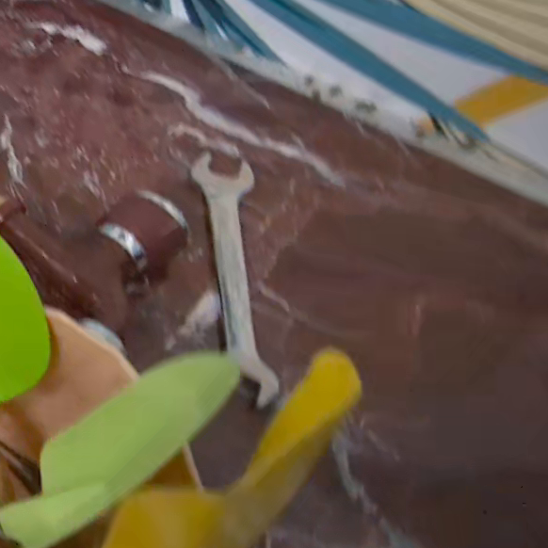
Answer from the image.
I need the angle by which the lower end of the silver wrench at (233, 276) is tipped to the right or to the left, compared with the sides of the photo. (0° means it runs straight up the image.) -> 8 deg to the right
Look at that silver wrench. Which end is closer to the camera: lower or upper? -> the lower end
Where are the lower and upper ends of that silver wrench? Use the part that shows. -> (252, 407) and (215, 150)
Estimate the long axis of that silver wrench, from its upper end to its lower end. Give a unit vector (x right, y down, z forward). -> x=0.09, y=0.86, z=-0.50
